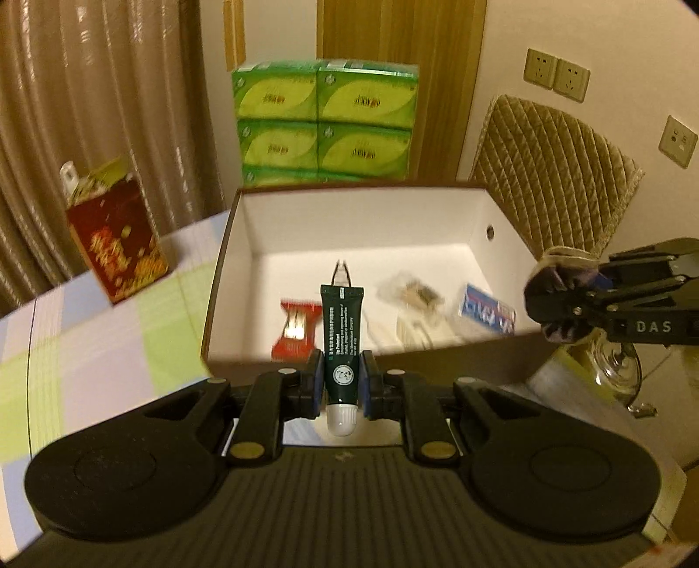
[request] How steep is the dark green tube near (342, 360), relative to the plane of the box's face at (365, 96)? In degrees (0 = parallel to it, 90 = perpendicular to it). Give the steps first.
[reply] Ends: lower (342, 435); upper (342, 285)
Axis, upper to lower (right, down, forward): [0.01, 0.85, -0.52]
Other normal: [-0.17, 0.68, -0.71]
Result: 72°
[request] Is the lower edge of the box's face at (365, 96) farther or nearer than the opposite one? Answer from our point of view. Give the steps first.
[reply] Normal (right, down, forward): [-0.17, 0.68, -0.71]
Result: Farther
